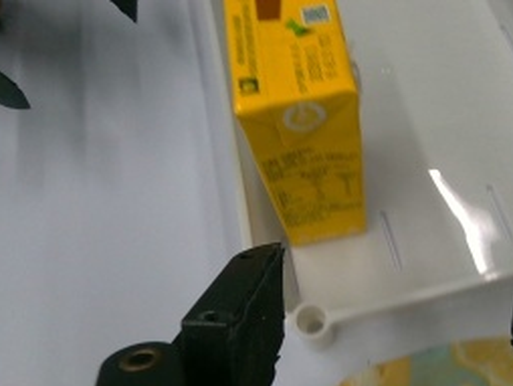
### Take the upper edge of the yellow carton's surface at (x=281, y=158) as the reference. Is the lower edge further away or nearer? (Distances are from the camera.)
further away

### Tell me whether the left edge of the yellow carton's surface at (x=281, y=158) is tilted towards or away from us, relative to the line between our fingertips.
towards

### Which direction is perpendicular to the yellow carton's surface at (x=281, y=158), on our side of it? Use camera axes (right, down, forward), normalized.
x=0.10, y=0.82, z=-0.56

